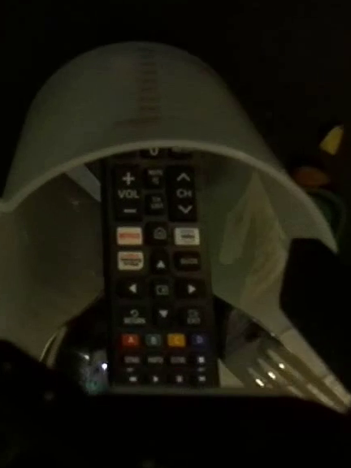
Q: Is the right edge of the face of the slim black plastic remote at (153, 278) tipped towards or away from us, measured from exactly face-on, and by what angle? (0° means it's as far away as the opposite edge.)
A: away by 14 degrees
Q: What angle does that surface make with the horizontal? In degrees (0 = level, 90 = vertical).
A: 52 degrees
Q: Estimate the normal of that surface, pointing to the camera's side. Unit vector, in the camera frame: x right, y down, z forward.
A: (0.28, -0.17, -0.94)
